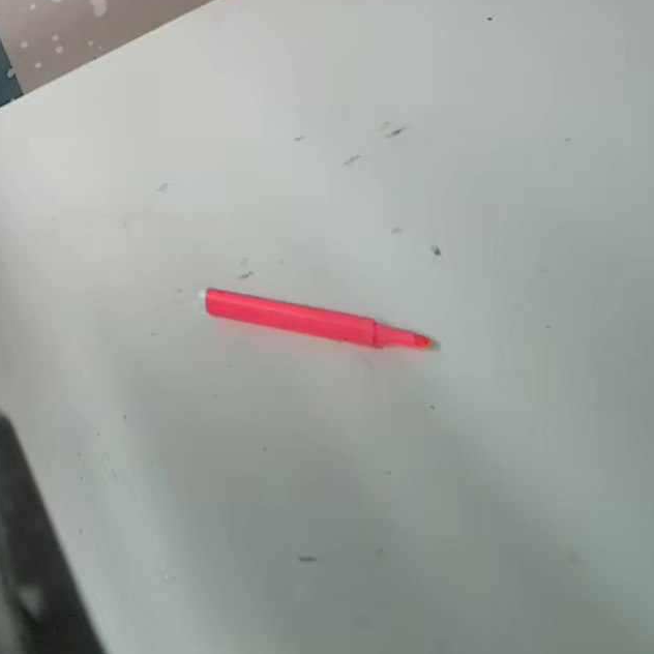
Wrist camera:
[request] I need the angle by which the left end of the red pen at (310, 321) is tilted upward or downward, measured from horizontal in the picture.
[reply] up by 11°
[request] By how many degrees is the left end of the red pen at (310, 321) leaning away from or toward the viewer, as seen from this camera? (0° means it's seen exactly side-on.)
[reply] away by 5°
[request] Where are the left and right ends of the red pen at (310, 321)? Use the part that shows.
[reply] (205, 300) and (430, 344)
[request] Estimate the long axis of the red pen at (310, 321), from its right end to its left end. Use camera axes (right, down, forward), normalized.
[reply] (-0.99, -0.11, 0.07)
